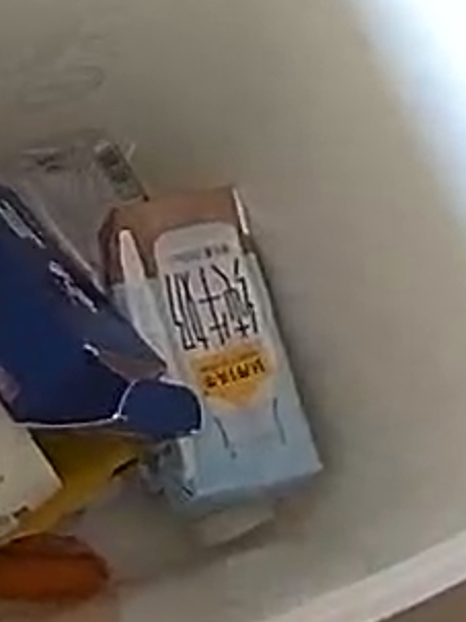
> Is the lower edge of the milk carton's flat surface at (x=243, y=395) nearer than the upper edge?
yes
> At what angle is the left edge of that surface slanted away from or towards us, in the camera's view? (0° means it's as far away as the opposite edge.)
8° towards
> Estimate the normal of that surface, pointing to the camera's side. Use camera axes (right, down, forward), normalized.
(0.12, -0.33, -0.94)
